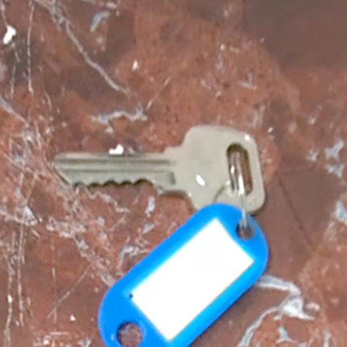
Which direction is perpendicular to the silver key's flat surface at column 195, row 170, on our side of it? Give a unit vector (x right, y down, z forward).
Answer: [0.17, -0.57, -0.81]
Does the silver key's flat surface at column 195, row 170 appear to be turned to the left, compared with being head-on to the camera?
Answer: no
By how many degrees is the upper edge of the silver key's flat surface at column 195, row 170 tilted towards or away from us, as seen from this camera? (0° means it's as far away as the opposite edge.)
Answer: away from us by 36 degrees
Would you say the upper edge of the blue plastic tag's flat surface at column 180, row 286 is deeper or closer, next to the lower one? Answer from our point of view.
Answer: deeper
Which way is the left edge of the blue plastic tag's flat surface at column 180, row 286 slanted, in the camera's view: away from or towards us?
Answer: towards us
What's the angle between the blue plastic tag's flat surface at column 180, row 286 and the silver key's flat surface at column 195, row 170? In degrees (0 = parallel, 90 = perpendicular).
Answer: 5 degrees
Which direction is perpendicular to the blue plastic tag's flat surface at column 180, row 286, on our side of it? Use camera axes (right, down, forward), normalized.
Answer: [0.18, -0.50, -0.85]
